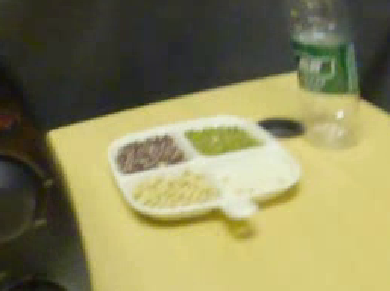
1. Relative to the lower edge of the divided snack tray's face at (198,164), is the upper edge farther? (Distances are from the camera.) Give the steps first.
Normal (right, down, forward): [-0.07, -0.85, -0.52]
Result: Yes.
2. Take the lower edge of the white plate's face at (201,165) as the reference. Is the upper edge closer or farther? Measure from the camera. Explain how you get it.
Normal (right, down, forward): [-0.07, -0.85, -0.52]
Result: Farther.
